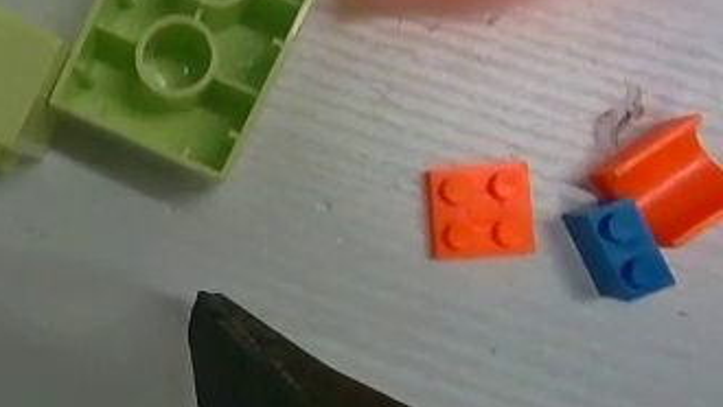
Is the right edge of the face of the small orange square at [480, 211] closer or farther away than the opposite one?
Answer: Farther away.
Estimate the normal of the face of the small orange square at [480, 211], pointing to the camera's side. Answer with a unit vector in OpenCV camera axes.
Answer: [0.16, -0.02, -0.99]
